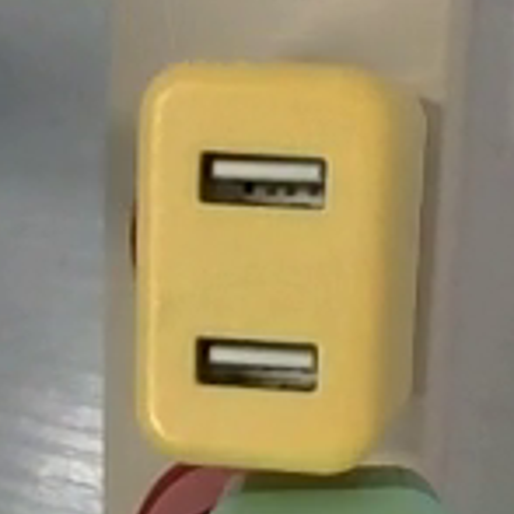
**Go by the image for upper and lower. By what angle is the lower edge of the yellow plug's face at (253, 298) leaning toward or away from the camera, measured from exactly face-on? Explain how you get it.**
Normal (right, down, forward): [-0.25, 0.05, -0.97]
Result: Away by 5°.

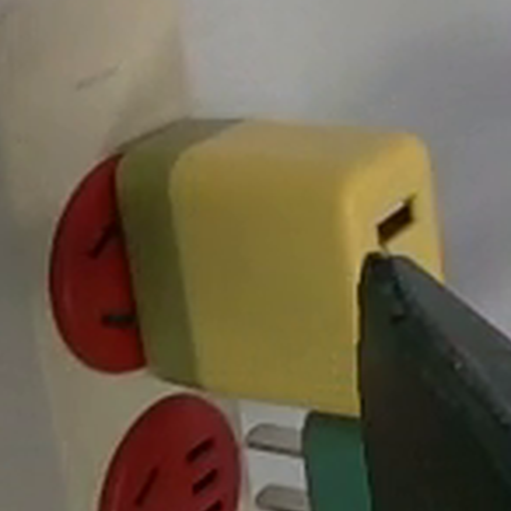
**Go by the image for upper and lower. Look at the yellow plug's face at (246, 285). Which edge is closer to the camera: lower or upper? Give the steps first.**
Normal (right, down, forward): [-0.47, 0.43, -0.77]
Result: Upper.

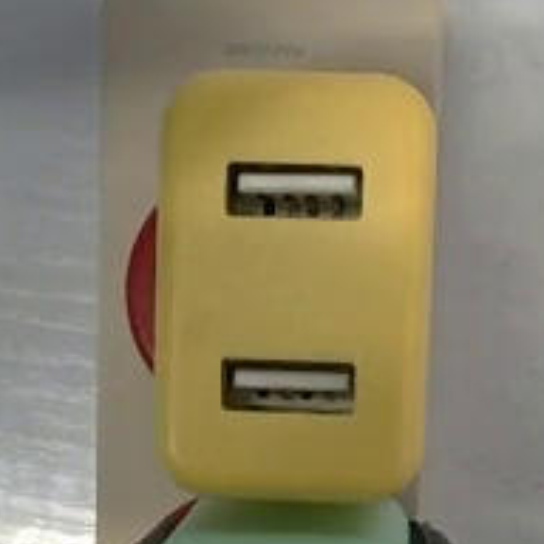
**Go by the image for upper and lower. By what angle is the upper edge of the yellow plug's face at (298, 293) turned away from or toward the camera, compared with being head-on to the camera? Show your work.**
Normal (right, down, forward): [-0.11, -0.02, -0.99]
Result: 0°.

